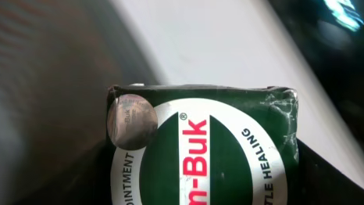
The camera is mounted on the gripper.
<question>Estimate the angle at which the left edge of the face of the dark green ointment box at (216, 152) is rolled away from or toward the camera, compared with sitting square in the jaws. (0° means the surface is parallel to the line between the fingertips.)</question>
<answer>6° away.</answer>
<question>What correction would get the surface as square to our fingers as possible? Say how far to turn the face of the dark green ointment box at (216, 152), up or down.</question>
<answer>Turn it 30° down.</answer>
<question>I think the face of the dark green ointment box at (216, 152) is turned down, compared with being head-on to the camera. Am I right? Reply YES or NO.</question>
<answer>YES</answer>
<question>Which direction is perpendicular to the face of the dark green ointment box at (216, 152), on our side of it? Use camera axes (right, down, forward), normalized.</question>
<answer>x=-0.15, y=0.07, z=-0.99</answer>
